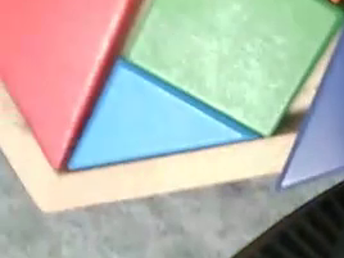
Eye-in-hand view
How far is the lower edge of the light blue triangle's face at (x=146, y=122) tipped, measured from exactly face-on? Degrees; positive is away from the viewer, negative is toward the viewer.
31
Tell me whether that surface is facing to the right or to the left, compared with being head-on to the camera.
To the left.
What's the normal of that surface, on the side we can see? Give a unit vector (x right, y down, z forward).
(-0.35, 0.48, -0.80)
